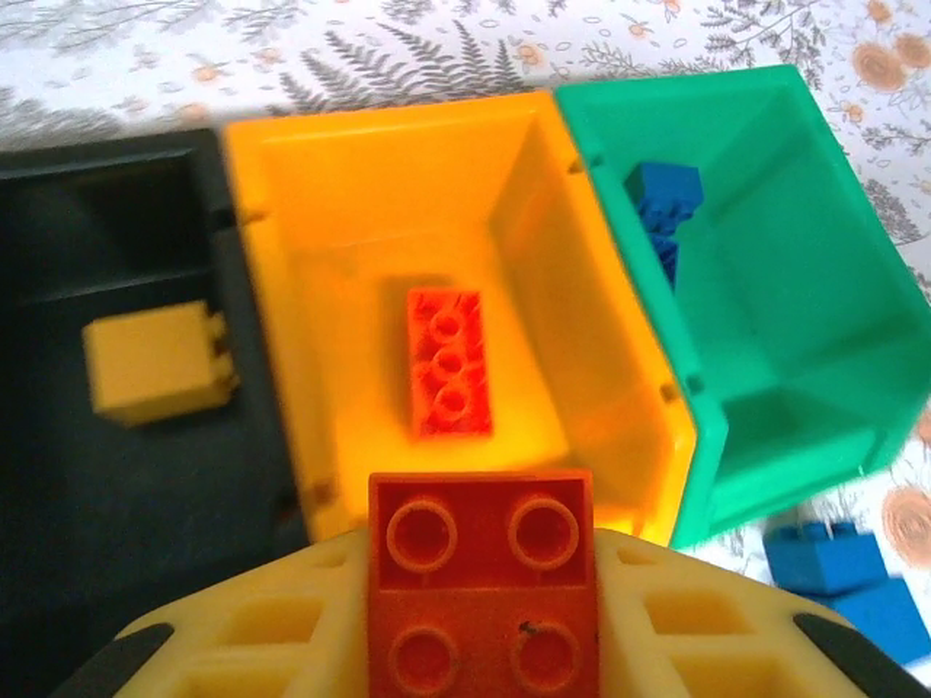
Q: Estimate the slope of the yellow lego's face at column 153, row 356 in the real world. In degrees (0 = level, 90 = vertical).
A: 3 degrees
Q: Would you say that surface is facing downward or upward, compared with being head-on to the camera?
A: Upward
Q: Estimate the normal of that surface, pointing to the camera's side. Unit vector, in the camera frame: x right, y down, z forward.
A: (0.19, -0.27, -0.94)
